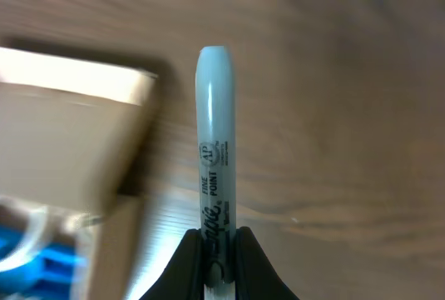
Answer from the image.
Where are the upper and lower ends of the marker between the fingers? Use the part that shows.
<215, 46> and <219, 288>
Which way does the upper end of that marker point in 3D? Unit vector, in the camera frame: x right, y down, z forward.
(-0.01, -0.98, -0.17)
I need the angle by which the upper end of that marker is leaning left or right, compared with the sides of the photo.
left by 1 deg
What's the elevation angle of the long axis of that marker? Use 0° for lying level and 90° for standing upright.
8 deg
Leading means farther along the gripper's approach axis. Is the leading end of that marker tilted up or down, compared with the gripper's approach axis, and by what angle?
up by 75 deg
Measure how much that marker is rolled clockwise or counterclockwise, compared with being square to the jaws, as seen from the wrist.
counterclockwise by 1 deg
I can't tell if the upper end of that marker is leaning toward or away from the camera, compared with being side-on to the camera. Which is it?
toward
